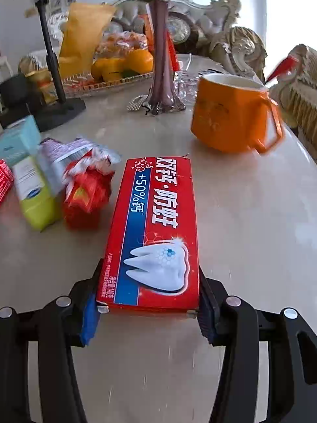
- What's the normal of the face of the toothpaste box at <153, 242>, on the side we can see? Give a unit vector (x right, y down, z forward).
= [0.04, -0.61, -0.79]
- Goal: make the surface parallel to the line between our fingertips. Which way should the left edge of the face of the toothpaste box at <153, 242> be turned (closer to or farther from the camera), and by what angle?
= 0 degrees
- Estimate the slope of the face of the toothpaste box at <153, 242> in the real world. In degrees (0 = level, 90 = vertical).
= 5 degrees
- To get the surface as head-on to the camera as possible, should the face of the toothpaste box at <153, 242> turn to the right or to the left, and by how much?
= turn it left by 1 degree
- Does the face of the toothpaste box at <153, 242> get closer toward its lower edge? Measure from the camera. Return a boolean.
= true
